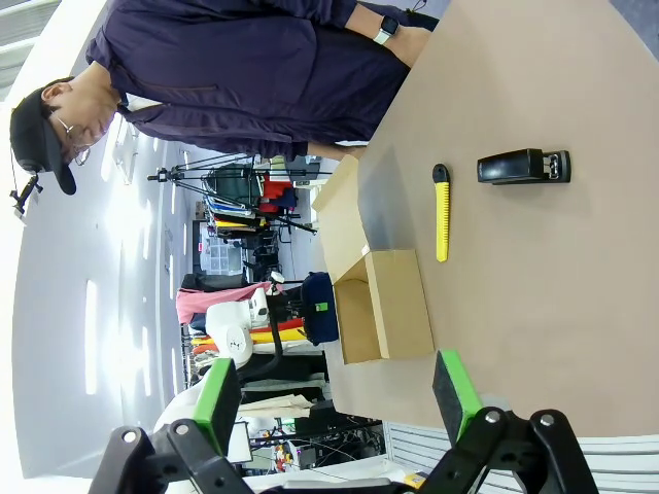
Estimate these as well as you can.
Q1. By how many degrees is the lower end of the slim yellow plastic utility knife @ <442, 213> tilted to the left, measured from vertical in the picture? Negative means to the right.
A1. -1

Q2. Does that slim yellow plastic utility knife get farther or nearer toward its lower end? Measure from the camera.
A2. Farther

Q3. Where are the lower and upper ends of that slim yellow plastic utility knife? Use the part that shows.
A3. <442, 261> and <441, 164>

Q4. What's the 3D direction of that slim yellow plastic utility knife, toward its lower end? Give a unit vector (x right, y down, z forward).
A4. (0.06, 0.97, 0.23)

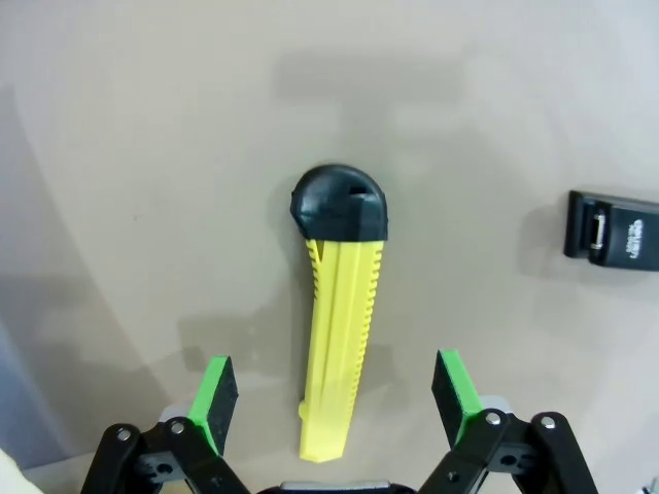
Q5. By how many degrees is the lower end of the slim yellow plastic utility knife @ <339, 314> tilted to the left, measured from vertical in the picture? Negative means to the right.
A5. 4

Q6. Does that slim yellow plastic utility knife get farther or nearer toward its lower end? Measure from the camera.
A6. Farther

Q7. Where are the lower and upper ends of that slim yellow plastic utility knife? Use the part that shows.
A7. <327, 462> and <349, 165>

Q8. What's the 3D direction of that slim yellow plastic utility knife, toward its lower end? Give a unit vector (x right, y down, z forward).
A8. (-0.06, 0.96, 0.26)

